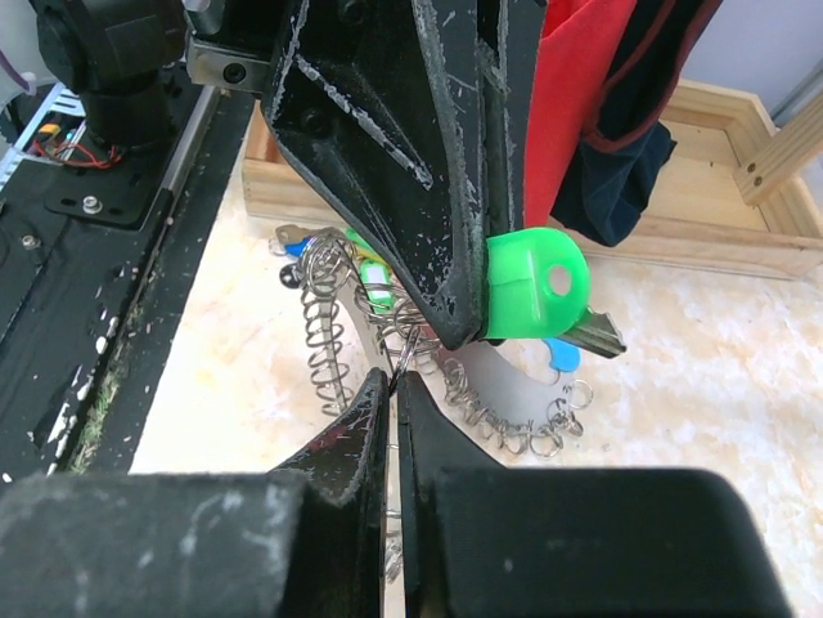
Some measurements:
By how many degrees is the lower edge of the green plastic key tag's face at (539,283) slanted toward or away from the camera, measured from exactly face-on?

Away by 6 degrees.

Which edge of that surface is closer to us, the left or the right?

Right.

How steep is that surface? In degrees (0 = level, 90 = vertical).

74 degrees.

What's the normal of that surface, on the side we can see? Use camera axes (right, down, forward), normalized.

(-0.80, 0.12, -0.59)

